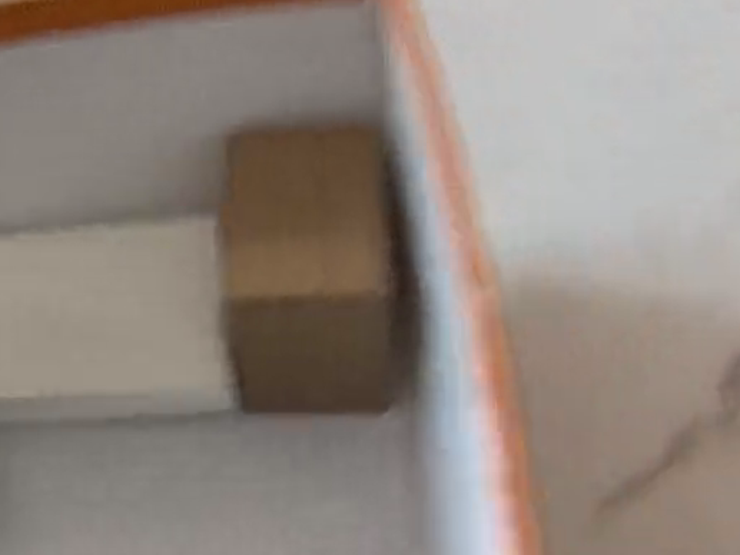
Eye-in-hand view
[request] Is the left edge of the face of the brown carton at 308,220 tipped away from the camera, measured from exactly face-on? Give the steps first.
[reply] Normal (right, down, forward): [-0.07, -0.60, -0.80]
Result: Yes
